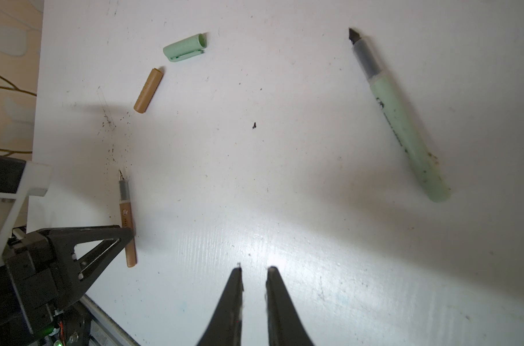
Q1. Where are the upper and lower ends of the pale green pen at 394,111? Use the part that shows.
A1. 349,28 and 443,201

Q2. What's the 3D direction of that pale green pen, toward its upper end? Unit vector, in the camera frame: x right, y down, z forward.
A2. [-0.36, -0.92, 0.17]

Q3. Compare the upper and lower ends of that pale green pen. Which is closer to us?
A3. lower

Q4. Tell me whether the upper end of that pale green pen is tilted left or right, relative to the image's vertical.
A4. left

